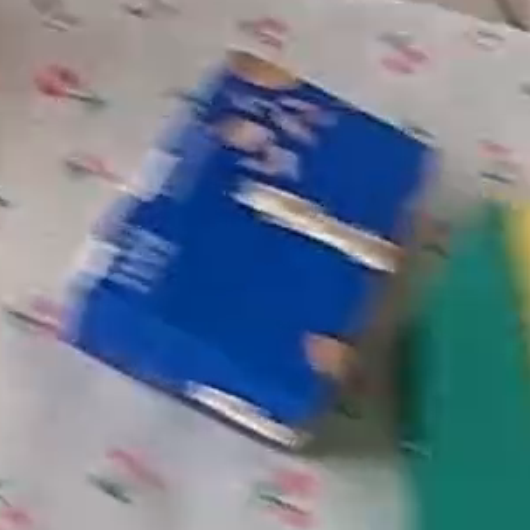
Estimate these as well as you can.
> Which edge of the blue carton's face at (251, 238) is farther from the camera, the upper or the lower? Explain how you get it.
Normal (right, down, forward): [0.29, -0.57, -0.77]
Result: the upper edge
